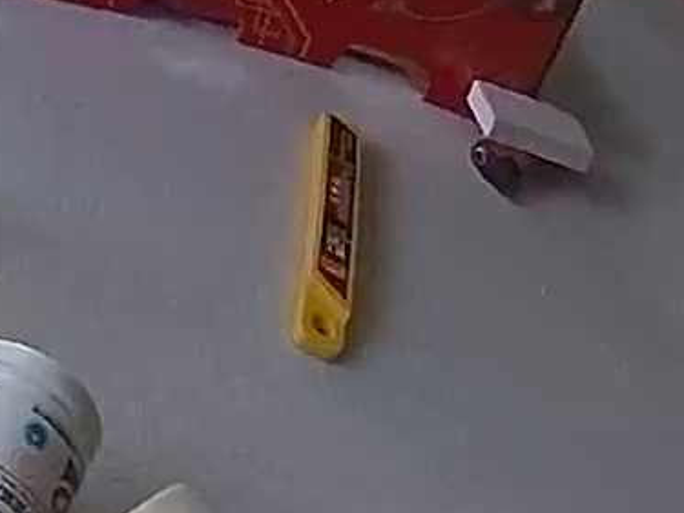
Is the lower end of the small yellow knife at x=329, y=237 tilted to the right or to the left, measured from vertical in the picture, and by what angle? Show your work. Ends: lower x=317, y=359; upper x=335, y=115
Result: left by 4°
